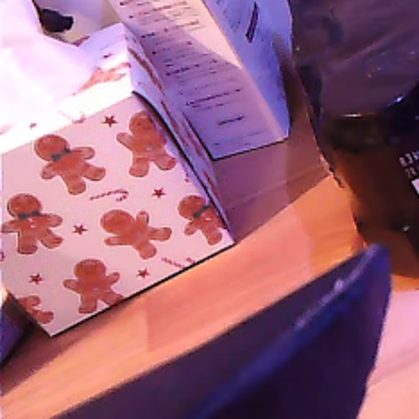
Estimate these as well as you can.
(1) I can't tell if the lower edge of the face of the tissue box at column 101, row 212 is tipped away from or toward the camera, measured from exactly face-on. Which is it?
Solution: Away
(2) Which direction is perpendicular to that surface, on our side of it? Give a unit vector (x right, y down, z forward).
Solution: [0.15, 0.56, -0.81]
